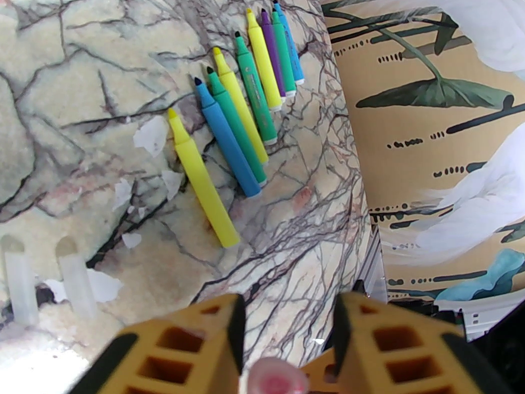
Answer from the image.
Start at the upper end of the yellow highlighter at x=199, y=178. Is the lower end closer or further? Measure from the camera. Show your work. Ends: lower x=232, y=246; upper x=169, y=108
Axis, upper to lower (right, down, forward): (0.35, 0.85, 0.40)
Result: further
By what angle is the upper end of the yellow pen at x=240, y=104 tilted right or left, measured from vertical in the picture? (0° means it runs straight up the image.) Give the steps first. Ends: upper x=214, y=47; lower x=266, y=162
Result: left by 24 deg
